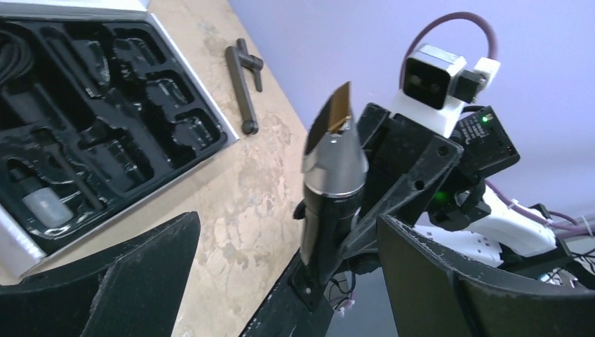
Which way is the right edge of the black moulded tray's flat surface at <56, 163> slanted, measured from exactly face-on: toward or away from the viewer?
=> Away
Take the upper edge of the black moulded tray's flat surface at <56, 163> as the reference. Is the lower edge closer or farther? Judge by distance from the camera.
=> Closer
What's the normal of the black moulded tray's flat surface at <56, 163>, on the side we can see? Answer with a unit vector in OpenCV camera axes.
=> (0.77, -0.42, -0.48)
